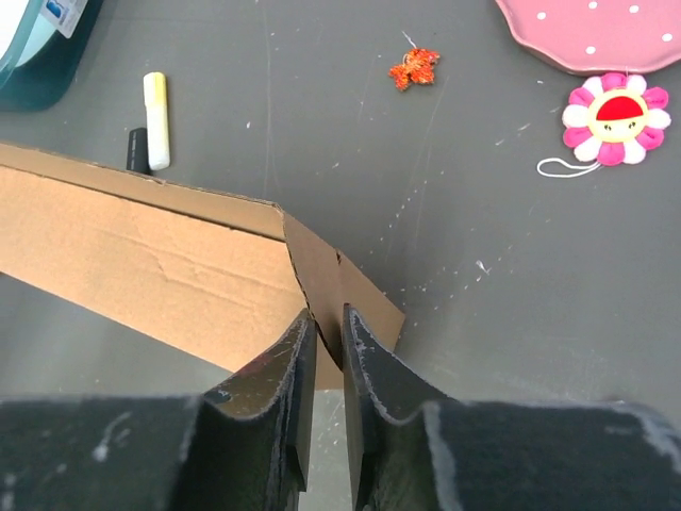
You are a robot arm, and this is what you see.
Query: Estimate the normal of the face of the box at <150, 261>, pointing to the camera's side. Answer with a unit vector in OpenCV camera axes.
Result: (-0.31, -0.20, -0.93)
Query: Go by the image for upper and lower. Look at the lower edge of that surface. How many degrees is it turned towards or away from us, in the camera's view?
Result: 14° towards
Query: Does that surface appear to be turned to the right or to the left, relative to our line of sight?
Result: Left
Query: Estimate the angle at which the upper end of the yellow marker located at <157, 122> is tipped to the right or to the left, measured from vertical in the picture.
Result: 4° left
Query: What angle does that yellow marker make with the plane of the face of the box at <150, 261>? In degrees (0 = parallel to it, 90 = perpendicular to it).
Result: 2°
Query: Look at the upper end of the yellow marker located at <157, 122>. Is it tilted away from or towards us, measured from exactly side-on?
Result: Away
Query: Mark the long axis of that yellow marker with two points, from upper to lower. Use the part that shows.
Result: <154, 72> and <160, 169>
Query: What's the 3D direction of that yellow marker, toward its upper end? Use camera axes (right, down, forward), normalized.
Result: (-0.16, -0.96, 0.21)
